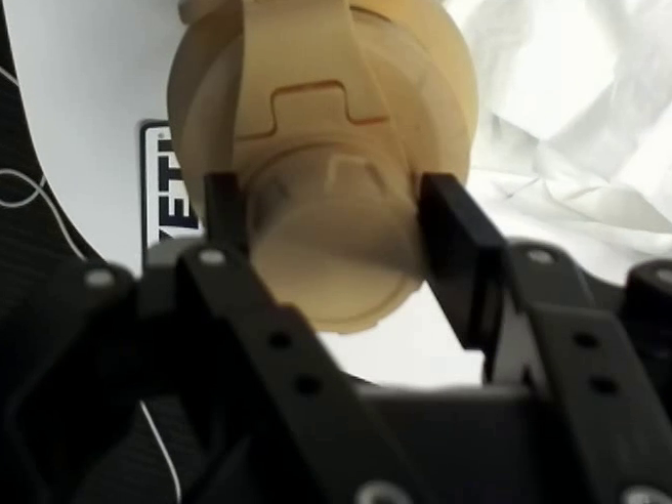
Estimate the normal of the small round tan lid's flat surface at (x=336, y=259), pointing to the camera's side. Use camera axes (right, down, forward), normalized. [0.17, 0.47, -0.87]
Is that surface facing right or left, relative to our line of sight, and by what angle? 11 degrees right
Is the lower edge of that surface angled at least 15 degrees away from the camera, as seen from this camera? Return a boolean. true
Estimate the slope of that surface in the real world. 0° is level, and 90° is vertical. 6 degrees
